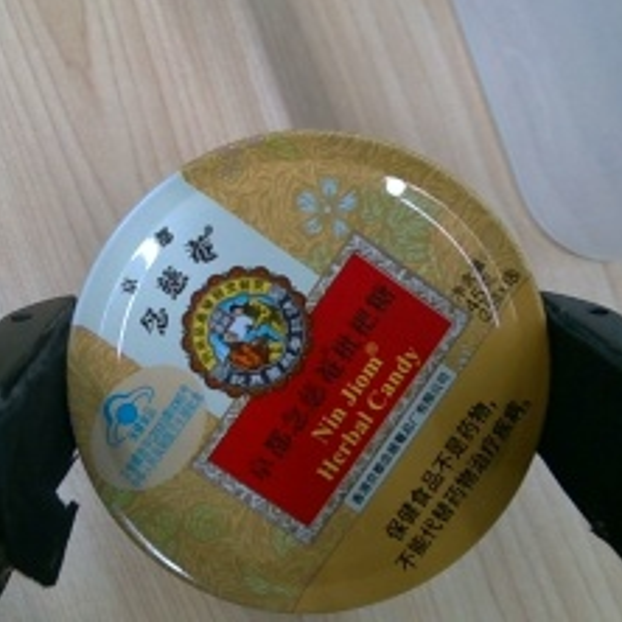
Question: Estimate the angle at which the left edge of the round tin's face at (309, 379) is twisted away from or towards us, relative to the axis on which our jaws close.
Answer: Towards by 1°

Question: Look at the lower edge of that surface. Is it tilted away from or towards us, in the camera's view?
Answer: Away

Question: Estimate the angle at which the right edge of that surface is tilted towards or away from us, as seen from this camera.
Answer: Away by 7°

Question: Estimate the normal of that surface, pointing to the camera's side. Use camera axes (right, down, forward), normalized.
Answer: x=0.12, y=0.13, z=-0.98

